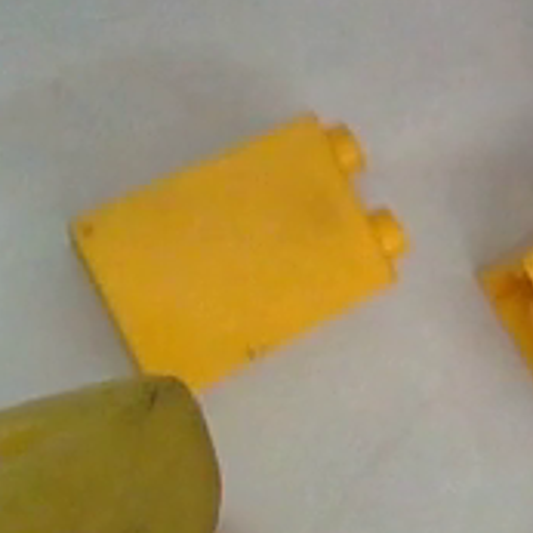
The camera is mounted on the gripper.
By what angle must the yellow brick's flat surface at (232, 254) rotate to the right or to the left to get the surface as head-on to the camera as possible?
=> Turn it 5 degrees to the left.
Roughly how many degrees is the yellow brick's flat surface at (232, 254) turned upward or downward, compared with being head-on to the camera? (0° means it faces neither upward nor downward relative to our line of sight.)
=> 5 degrees upward.
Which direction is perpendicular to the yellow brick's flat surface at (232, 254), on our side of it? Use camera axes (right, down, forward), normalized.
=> [0.11, -0.08, -0.99]
